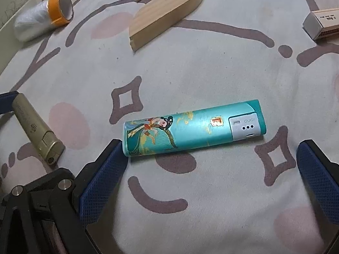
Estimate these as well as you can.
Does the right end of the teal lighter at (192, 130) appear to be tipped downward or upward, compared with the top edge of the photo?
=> Up.
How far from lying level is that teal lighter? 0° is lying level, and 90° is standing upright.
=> 0°.
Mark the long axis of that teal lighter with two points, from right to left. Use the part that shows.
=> (263, 115) and (121, 142)
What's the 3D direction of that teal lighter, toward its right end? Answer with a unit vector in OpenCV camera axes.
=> (0.97, -0.18, -0.15)
